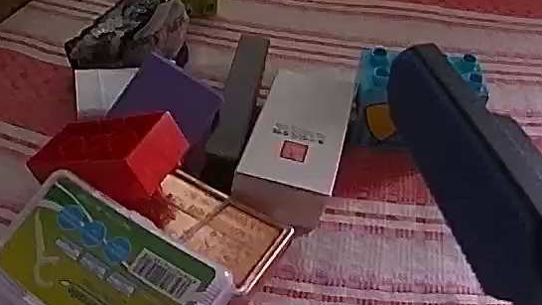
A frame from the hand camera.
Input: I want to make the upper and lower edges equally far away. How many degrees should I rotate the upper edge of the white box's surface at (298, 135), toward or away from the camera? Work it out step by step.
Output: Normal (right, down, forward): x=0.14, y=-0.69, z=-0.71
Result: turn it 46 deg toward the camera
